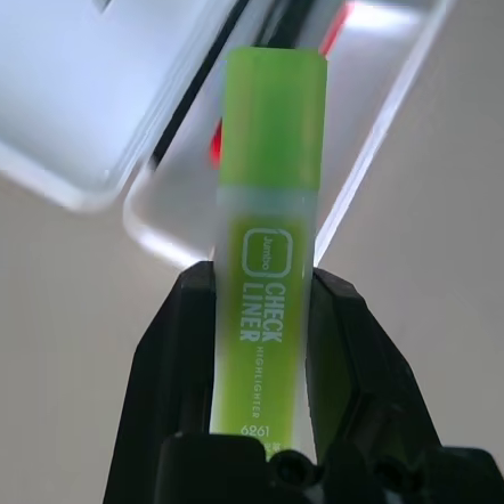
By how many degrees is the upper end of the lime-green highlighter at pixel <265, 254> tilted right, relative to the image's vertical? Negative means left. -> 3
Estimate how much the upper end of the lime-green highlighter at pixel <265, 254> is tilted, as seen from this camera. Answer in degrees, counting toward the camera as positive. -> 7
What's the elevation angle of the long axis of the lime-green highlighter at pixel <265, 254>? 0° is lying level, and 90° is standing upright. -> 18 deg
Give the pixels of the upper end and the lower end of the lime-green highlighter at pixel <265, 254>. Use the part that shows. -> <275, 48> and <254, 455>
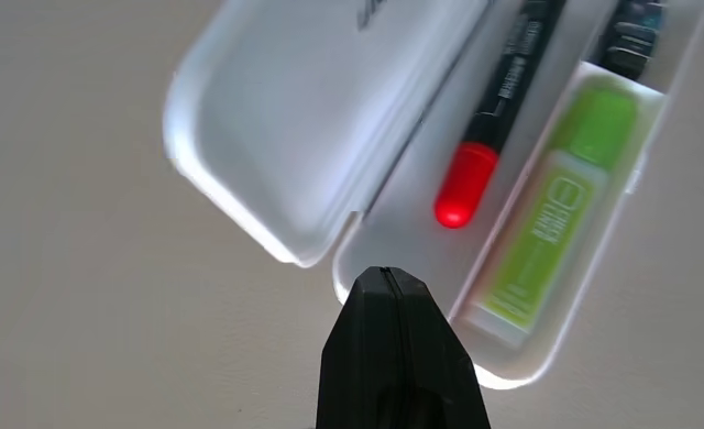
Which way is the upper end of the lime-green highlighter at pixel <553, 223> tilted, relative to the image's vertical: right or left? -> Right
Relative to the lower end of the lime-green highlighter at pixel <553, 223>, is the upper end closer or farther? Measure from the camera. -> Farther
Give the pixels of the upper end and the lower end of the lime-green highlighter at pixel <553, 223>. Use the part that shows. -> <615, 88> and <498, 340>
